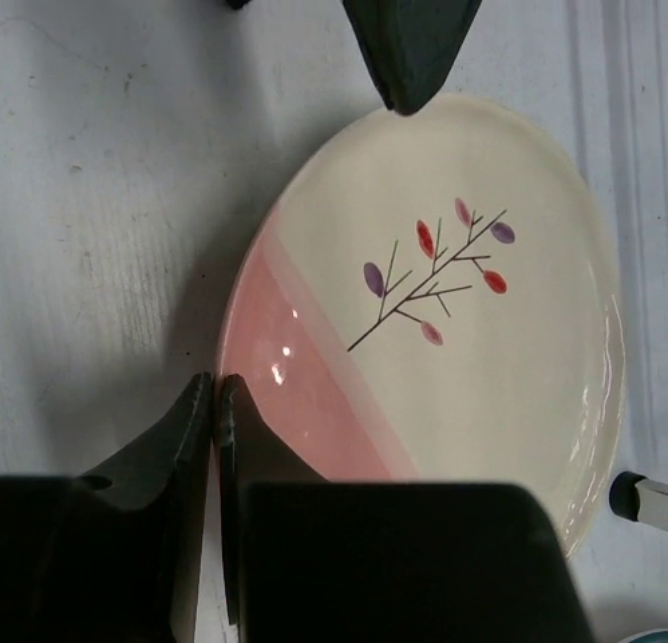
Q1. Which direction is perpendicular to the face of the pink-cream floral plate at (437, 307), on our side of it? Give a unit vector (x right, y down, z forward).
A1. [0.55, 0.04, -0.84]

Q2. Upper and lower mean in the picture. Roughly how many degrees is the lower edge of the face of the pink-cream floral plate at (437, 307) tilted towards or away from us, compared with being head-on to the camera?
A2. away by 1 degree

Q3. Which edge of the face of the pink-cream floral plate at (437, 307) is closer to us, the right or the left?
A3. left

